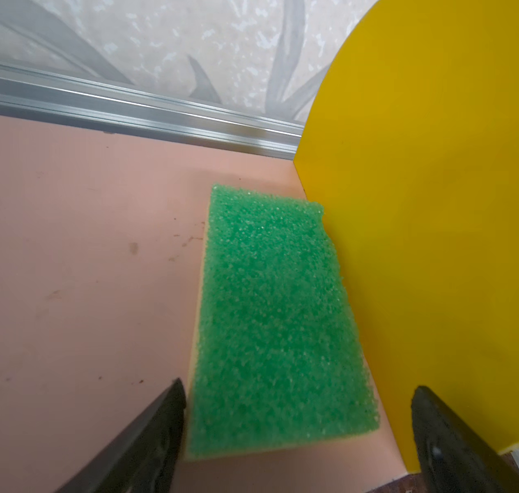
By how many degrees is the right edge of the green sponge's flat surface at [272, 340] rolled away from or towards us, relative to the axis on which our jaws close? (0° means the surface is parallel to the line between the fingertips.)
19 degrees away from us

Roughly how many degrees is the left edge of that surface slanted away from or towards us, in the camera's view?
17 degrees towards us

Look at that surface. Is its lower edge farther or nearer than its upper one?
nearer

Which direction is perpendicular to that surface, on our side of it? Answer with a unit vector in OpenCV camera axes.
(0.24, -0.62, -0.75)

